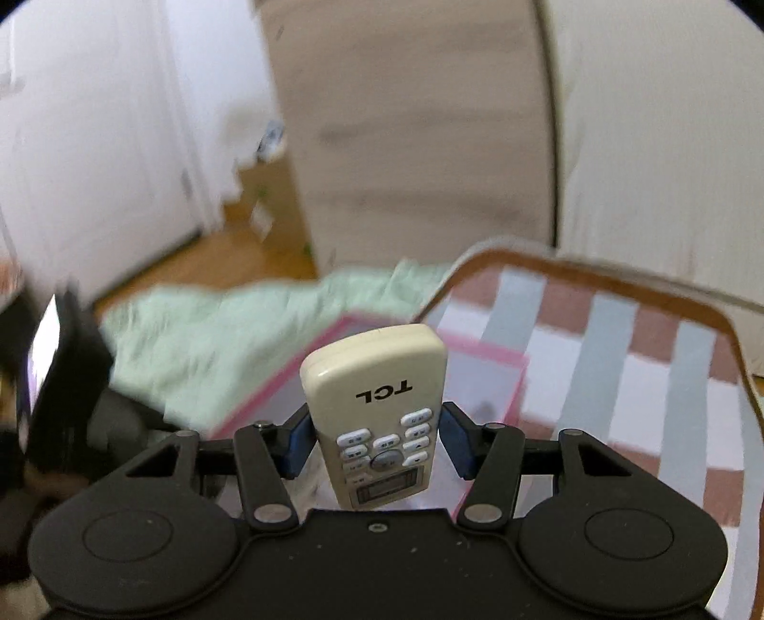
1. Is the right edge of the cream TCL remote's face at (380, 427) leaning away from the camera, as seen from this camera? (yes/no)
Yes.
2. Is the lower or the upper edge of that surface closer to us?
Upper.
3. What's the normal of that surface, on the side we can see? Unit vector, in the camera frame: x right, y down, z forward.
[0.28, 0.42, -0.87]
